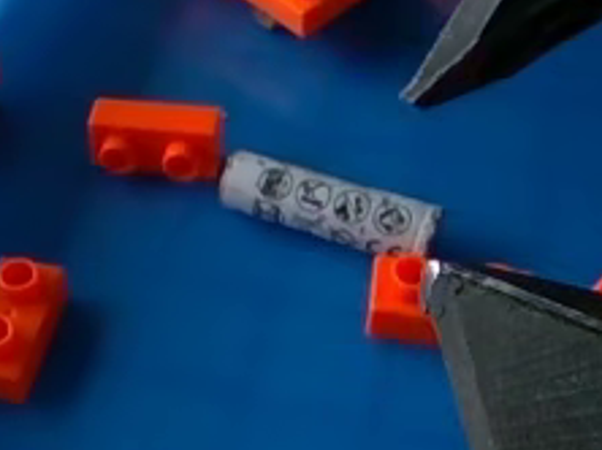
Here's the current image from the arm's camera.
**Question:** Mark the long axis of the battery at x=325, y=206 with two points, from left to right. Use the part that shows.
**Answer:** x=221, y=175 and x=434, y=238

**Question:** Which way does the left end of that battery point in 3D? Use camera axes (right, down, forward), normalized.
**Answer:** (-0.93, -0.30, 0.22)

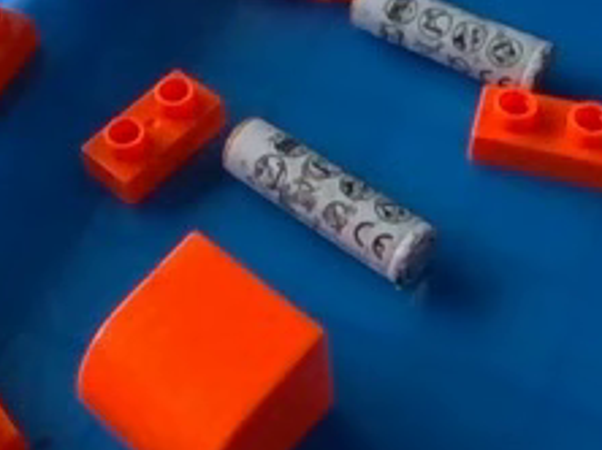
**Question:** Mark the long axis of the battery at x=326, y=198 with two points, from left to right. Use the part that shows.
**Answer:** x=229, y=134 and x=426, y=265

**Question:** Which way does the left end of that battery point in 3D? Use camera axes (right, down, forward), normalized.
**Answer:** (-0.77, -0.53, 0.36)

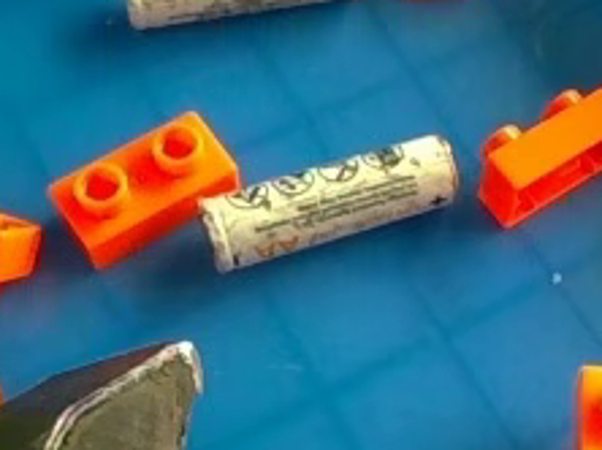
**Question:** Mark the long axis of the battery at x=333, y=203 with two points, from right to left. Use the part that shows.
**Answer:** x=456, y=166 and x=208, y=241

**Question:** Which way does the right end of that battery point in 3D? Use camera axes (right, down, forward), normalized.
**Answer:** (0.95, -0.30, 0.14)

